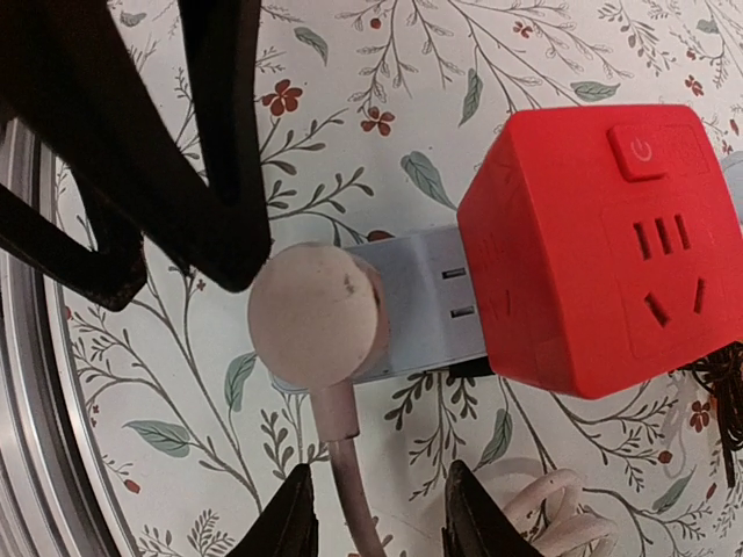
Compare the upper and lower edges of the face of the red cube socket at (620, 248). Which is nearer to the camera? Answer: lower
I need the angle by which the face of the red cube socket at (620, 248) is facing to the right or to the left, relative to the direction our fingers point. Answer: 1 degree left
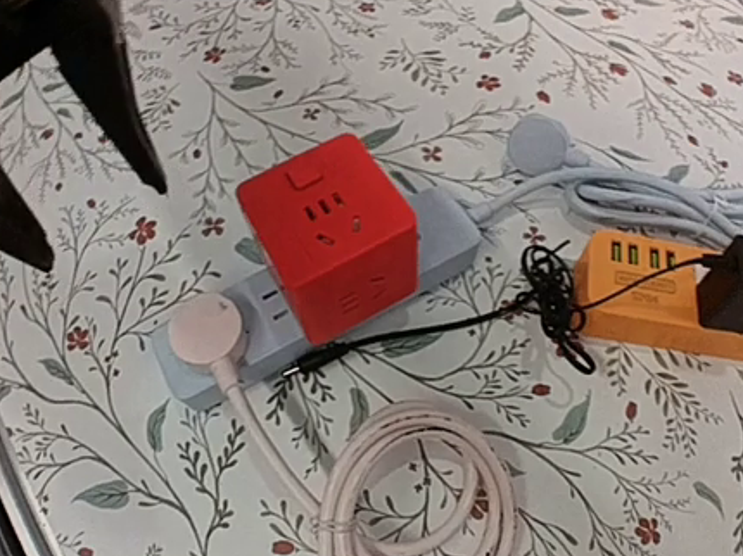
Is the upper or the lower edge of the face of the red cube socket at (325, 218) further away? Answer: upper
